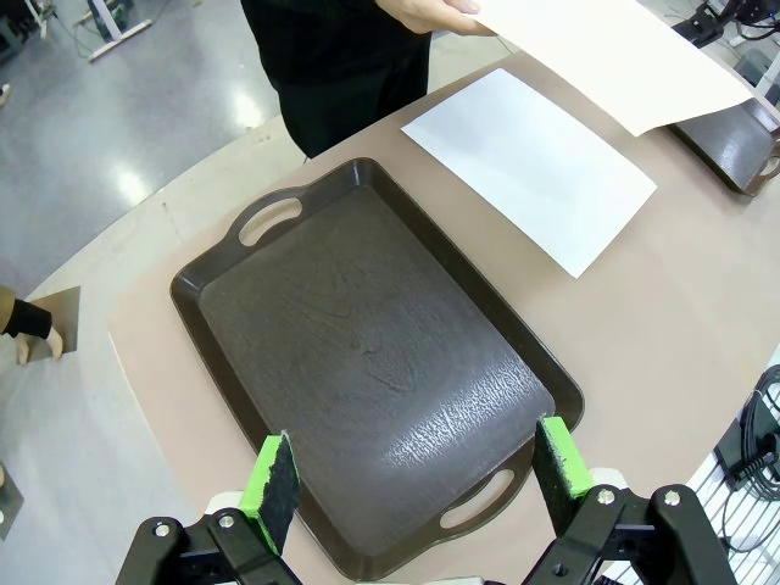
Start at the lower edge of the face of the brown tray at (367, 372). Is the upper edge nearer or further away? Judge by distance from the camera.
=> further away
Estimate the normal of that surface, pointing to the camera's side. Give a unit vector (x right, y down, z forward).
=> [-0.04, -0.38, -0.93]
